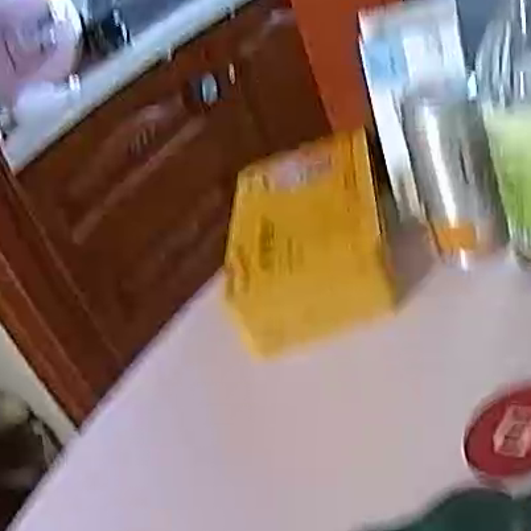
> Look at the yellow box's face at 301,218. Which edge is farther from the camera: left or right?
left
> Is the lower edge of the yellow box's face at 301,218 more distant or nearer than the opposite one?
nearer
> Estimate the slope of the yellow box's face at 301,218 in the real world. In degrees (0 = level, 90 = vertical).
1°
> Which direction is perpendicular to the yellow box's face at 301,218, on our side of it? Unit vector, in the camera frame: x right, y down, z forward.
(-0.39, -0.79, -0.48)
